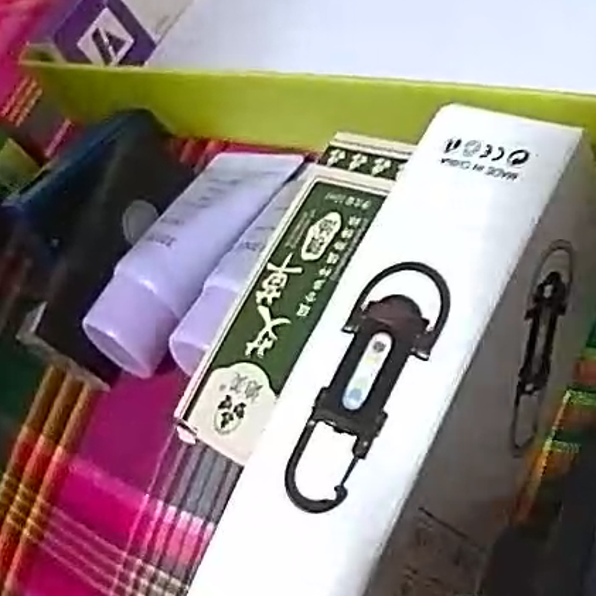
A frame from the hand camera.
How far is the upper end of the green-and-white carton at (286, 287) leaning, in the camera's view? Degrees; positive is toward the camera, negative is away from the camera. -14
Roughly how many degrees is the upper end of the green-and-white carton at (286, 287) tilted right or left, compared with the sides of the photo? 28 degrees right
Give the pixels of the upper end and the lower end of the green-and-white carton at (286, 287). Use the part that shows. (378, 129) and (205, 450)
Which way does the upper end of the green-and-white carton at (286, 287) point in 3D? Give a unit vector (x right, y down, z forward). [0.48, -0.85, 0.23]
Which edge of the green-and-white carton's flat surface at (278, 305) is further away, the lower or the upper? The upper edge
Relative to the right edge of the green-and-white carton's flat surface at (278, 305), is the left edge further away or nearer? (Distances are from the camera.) Further away
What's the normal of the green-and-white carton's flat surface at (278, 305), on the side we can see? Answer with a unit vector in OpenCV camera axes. [-0.55, -0.49, -0.67]
